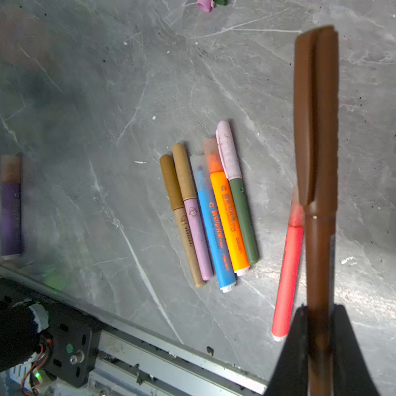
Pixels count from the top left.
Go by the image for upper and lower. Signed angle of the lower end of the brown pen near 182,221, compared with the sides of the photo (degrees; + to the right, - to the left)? 15
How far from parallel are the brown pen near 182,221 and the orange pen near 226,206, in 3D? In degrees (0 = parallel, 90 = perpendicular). 1 deg
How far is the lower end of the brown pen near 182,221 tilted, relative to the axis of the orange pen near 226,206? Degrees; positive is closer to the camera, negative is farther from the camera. -1
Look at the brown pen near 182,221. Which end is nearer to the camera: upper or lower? Lower
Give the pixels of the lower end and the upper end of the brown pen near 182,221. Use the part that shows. 199,287 and 164,154
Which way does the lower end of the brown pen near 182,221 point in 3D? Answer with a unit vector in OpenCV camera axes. x=0.25, y=0.94, z=-0.24
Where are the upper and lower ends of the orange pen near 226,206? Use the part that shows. 207,138 and 244,274
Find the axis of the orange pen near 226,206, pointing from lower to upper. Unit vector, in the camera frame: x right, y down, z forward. x=-0.24, y=-0.94, z=0.25
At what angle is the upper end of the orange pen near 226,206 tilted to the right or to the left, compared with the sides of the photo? Left by 15 deg
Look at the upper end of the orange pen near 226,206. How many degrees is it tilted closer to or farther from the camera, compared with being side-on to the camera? Farther by 12 deg
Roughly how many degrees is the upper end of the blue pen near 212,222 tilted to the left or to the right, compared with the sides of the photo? Left by 14 deg
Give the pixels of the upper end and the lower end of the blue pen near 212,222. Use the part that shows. 196,154 and 229,291
